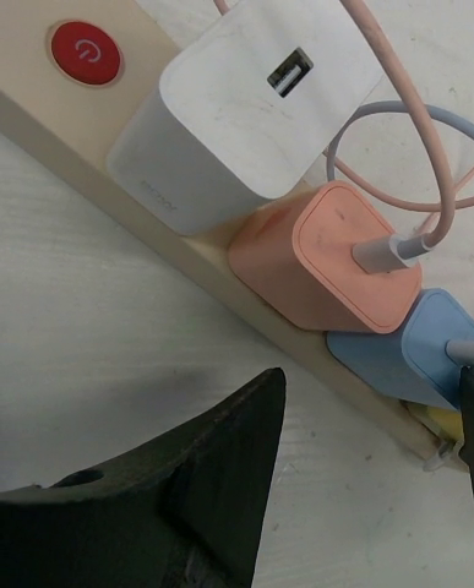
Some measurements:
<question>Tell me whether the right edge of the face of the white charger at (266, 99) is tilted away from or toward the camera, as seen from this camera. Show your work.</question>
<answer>Normal (right, down, forward): x=0.29, y=0.07, z=-0.96
Result: Away</answer>
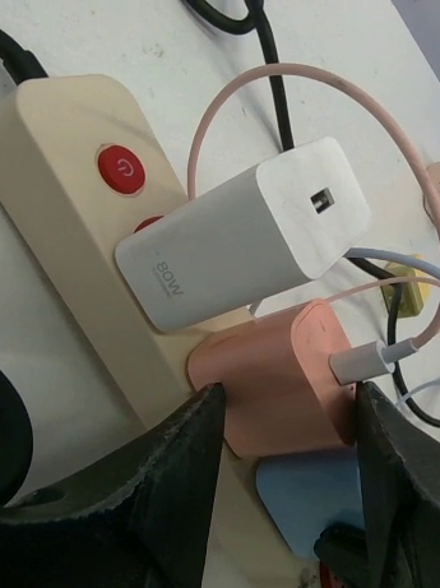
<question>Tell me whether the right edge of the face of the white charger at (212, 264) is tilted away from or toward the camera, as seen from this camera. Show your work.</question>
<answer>Normal (right, down, forward): x=-0.56, y=0.42, z=-0.72
Result: Toward</answer>
